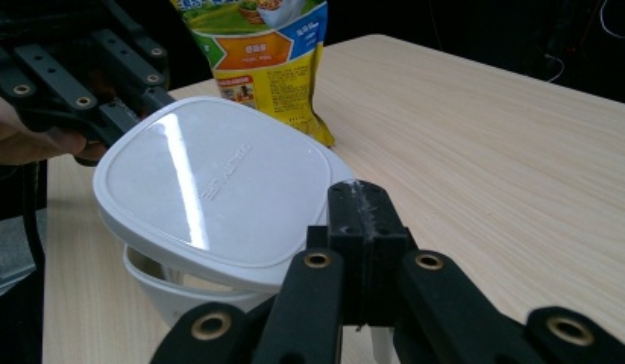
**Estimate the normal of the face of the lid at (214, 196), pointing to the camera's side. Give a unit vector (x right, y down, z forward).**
x=0.19, y=-0.57, z=-0.80

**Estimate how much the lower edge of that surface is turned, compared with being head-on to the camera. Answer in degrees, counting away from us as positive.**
-33

